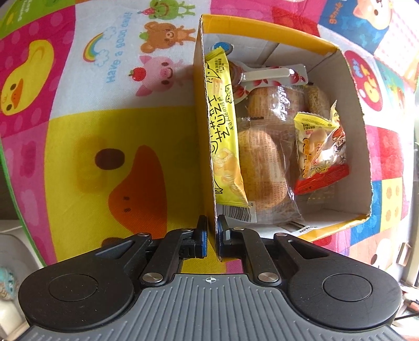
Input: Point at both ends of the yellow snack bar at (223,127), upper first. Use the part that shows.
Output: (213,47) and (230,208)
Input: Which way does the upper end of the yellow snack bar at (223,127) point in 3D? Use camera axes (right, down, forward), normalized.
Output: (-0.08, -0.99, 0.12)
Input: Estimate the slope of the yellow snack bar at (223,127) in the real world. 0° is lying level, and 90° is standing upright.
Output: 4°
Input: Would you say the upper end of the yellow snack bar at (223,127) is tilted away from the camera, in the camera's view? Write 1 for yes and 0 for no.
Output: 1
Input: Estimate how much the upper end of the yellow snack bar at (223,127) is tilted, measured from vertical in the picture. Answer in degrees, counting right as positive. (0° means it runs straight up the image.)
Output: -6
